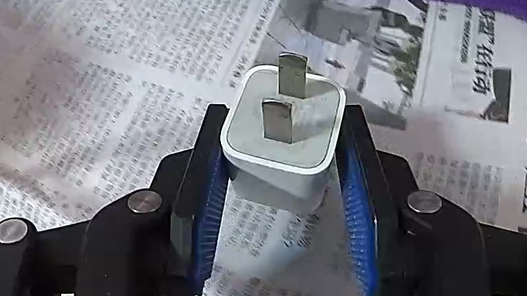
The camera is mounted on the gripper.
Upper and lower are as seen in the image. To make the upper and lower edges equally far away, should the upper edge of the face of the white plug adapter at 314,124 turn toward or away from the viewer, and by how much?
Turn it 27 deg toward the viewer
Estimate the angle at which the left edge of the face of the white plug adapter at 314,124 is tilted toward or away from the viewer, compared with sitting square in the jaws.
1 deg toward
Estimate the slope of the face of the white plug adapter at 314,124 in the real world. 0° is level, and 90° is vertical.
7 deg
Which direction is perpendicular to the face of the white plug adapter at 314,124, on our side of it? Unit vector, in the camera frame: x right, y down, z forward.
[-0.03, -0.41, -0.91]
